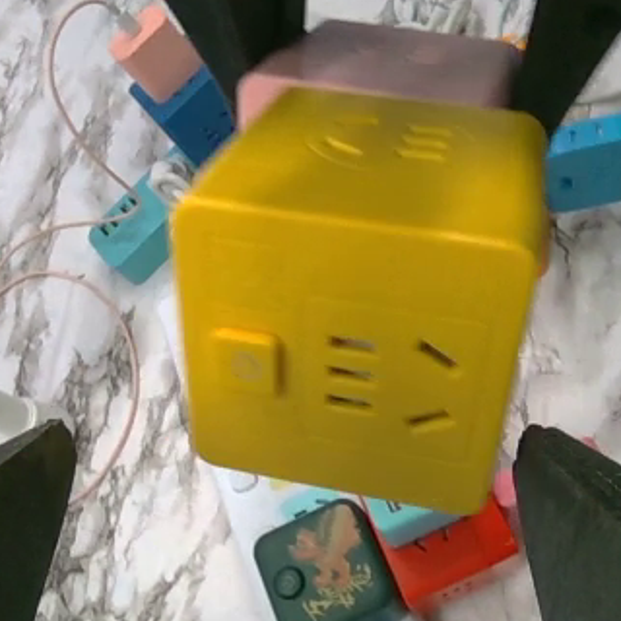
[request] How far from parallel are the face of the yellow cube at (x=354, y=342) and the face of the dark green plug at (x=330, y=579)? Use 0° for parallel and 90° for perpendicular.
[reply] 56°.
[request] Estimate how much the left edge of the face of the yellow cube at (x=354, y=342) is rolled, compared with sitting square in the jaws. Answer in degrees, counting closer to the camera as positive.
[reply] -14
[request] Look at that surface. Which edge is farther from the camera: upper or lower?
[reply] Lower.
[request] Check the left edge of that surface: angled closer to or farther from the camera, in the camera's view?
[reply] Farther.
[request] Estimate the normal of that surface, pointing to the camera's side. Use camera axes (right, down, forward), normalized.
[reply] x=-0.26, y=0.51, z=-0.82
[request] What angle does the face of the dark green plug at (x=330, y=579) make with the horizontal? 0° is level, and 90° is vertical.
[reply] 8°.
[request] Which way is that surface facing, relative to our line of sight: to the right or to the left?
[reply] Left.
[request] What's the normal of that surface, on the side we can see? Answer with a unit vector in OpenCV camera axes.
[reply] x=-0.28, y=-0.44, z=-0.86
